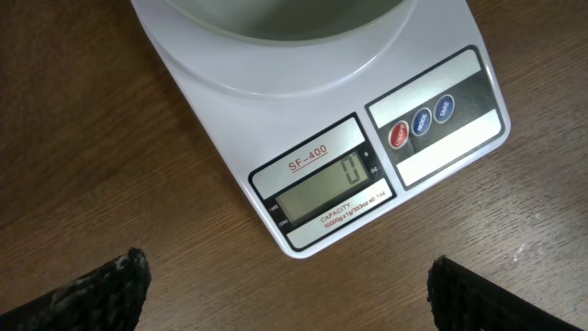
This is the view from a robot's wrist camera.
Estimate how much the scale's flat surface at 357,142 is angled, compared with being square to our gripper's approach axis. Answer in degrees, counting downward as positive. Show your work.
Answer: Normal (right, down, forward): x=0.11, y=0.21, z=-0.97
Fingers: x=0.00, y=-0.44, z=0.90
Result: -14
